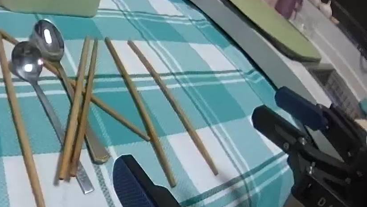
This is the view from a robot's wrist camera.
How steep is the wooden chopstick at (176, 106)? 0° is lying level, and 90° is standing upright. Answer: 1 degree
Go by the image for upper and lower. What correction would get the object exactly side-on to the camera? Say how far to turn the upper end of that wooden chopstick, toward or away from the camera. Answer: turn it 31 degrees toward the camera
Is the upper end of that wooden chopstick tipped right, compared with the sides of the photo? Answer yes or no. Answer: no
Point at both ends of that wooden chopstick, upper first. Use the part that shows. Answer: (128, 40) and (216, 175)
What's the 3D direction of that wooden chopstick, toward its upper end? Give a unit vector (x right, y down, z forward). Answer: (-0.53, -0.71, 0.46)
